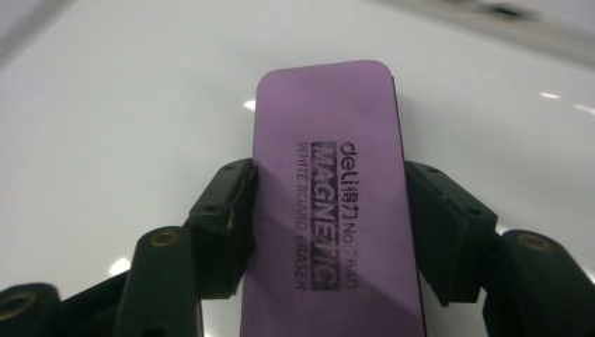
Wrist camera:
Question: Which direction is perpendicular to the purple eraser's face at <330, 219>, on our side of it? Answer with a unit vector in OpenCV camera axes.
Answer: [-0.15, -0.31, -0.94]

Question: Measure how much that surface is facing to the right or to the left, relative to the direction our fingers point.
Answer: 11° left

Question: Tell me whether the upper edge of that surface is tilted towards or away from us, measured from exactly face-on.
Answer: away

